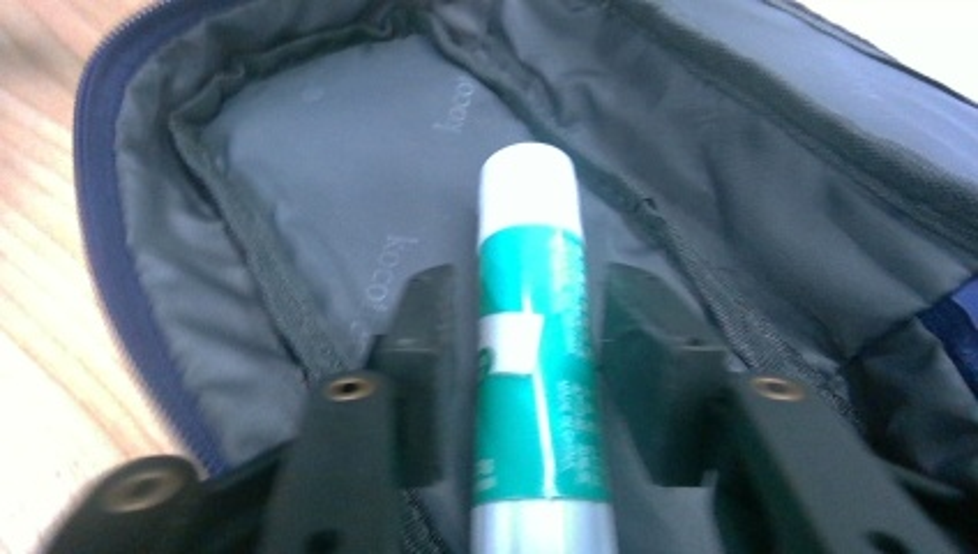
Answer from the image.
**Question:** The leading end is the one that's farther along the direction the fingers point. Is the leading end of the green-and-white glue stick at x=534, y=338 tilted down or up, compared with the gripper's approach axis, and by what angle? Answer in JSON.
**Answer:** {"direction": "up", "degrees": 41}

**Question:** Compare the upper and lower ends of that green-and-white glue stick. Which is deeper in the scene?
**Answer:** the upper end

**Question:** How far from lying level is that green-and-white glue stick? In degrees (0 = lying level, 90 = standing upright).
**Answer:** 3°

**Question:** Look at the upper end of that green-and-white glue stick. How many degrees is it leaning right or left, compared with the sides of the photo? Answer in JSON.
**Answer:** {"direction": "left", "degrees": 2}

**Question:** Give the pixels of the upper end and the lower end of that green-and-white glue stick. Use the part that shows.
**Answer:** x=525, y=143 and x=543, y=553

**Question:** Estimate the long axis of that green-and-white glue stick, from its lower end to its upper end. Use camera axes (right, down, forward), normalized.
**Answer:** x=0.01, y=-0.86, z=0.51

